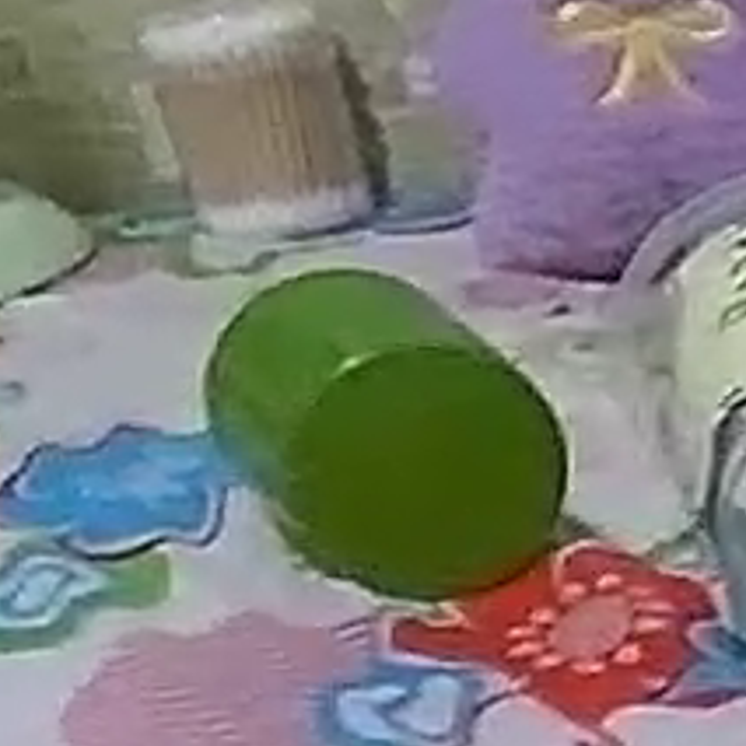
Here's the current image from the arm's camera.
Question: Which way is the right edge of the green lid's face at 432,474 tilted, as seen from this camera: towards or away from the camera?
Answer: Away from the camera

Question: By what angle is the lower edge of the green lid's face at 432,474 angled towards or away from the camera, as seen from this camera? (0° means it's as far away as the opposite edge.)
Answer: 20° away from the camera

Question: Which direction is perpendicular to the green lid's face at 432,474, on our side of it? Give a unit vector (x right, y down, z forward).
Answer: x=0.29, y=0.27, z=-0.92

